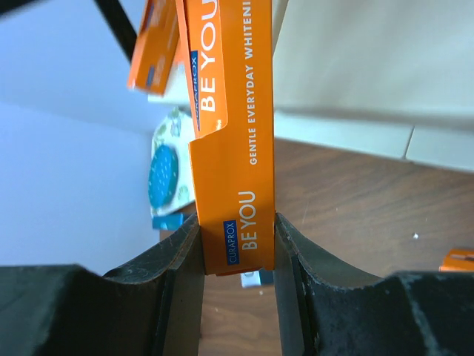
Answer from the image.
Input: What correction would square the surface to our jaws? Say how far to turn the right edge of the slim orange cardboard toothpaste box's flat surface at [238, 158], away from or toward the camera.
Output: turn it toward the camera by 6 deg
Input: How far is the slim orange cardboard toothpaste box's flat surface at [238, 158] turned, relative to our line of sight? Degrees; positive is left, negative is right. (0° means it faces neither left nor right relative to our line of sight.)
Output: -5
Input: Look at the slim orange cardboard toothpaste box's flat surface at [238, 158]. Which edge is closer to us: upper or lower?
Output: the upper edge
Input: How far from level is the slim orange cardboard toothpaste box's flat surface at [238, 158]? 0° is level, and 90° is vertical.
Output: 64 deg
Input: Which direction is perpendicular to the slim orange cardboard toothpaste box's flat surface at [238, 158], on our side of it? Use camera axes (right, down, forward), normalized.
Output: (0.08, 0.33, -0.94)
